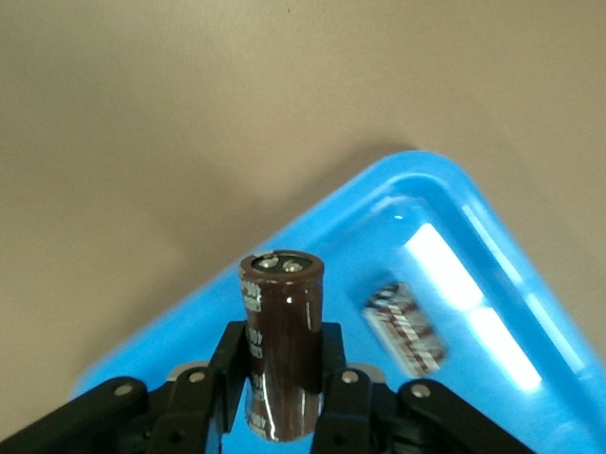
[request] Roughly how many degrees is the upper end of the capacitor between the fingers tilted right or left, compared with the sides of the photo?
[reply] 4 deg left
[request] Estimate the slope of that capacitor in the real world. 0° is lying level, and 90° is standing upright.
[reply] 7 deg
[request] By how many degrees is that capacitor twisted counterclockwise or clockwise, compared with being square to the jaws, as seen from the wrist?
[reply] 2 deg counterclockwise
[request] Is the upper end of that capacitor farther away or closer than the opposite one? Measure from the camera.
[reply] closer
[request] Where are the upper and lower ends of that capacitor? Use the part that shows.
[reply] [278, 250] and [291, 441]
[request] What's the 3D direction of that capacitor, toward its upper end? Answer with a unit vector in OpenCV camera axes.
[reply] [-0.05, -0.97, -0.23]
